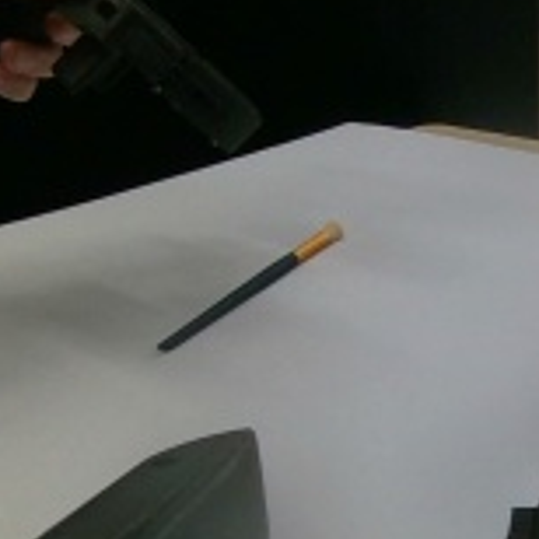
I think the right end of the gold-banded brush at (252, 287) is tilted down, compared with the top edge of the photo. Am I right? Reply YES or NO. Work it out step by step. Ends: right (339, 227); left (161, 350)
Result: NO
